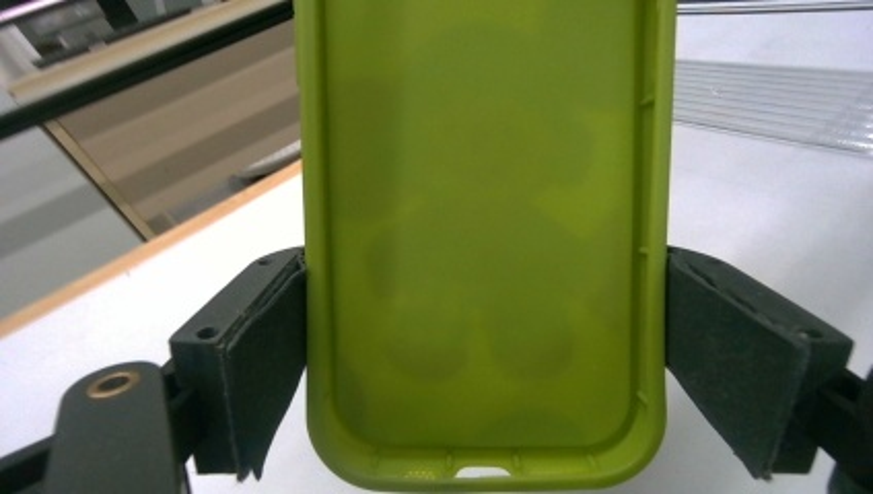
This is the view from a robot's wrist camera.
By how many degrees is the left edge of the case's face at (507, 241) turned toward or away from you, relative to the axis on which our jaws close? away by 3 degrees
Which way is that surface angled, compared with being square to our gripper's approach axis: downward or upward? up
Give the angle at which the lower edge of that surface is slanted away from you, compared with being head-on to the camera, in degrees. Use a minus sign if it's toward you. -2
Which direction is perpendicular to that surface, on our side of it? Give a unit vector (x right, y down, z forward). [-0.05, -0.02, -1.00]
